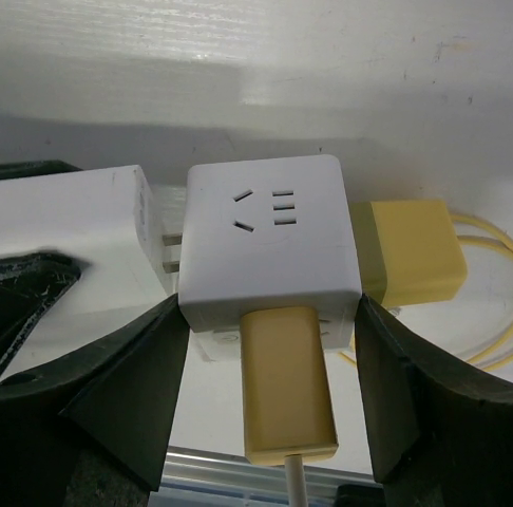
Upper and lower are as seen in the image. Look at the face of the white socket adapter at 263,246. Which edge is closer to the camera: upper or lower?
The lower edge.
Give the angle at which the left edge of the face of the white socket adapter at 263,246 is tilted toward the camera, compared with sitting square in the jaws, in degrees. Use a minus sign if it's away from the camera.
-2
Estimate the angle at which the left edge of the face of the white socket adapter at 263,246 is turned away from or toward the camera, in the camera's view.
6° away from the camera.
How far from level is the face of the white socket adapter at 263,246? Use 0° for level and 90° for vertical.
69°.
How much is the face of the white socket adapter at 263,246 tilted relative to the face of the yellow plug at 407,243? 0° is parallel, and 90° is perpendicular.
6°.
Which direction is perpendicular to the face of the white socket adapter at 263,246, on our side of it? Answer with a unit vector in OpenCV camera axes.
[-0.10, -0.53, -0.85]
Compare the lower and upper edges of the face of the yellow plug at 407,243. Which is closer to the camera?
The lower edge.
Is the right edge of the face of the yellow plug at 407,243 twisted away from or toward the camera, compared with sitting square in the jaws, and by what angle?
3° away from the camera.
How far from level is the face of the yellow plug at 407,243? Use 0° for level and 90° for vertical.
65°.
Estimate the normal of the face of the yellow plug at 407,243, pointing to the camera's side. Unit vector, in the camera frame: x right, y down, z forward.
[-0.02, -0.46, -0.89]
